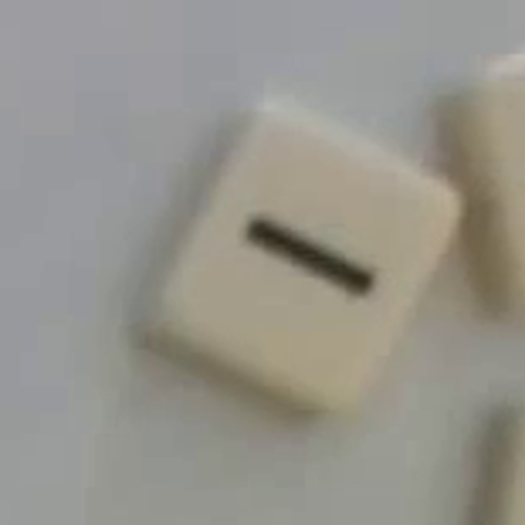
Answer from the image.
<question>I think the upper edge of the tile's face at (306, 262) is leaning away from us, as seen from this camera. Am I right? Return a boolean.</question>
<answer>True</answer>
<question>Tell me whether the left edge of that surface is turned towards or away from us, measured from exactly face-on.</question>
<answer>Towards</answer>
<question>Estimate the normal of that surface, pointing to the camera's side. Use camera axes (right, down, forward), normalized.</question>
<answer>(0.36, -0.14, -0.92)</answer>
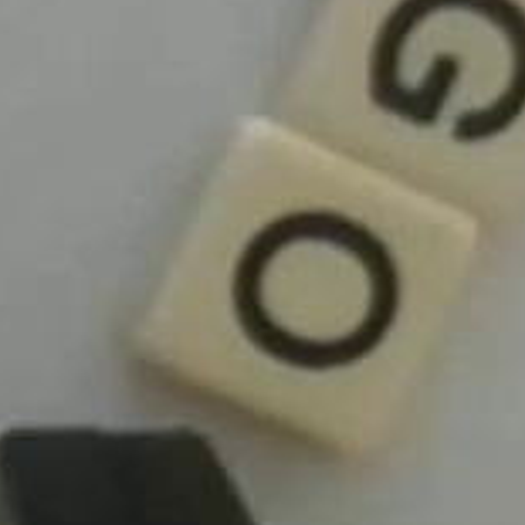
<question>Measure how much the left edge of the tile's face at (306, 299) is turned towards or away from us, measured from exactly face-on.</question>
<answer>Towards by 17 degrees</answer>
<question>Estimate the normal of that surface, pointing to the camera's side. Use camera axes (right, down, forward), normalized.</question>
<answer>(0.27, 0.13, -0.95)</answer>
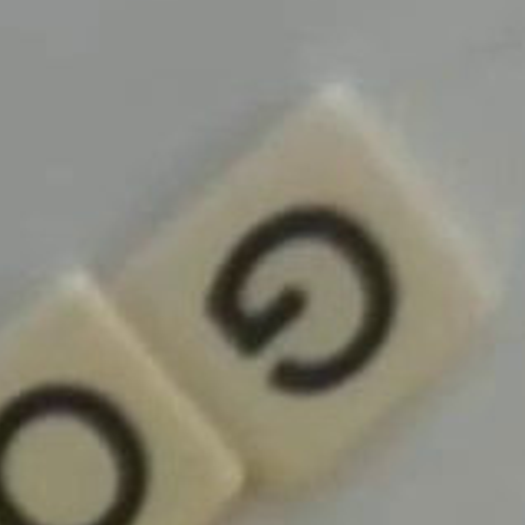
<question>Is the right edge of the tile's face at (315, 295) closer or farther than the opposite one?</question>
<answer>Farther</answer>
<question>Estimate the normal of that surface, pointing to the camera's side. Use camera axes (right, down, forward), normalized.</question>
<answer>(0.32, 0.05, -0.95)</answer>
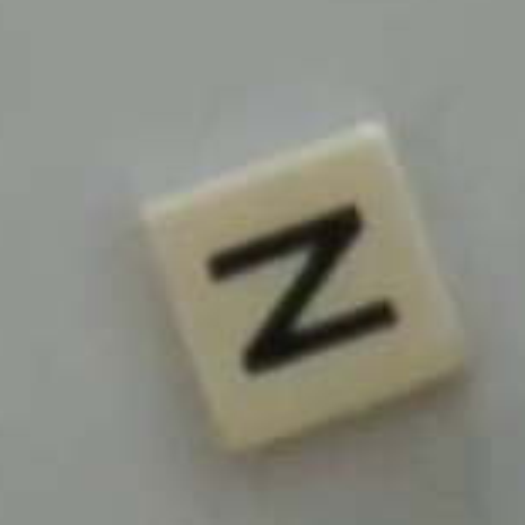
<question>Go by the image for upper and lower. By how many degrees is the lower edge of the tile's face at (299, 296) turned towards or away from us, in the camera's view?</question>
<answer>Away by 6 degrees</answer>
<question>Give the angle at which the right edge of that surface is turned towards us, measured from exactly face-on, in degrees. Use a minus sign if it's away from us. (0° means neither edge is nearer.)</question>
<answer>1</answer>
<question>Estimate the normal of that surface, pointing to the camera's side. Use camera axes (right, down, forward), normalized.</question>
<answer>(-0.04, 0.09, -1.00)</answer>
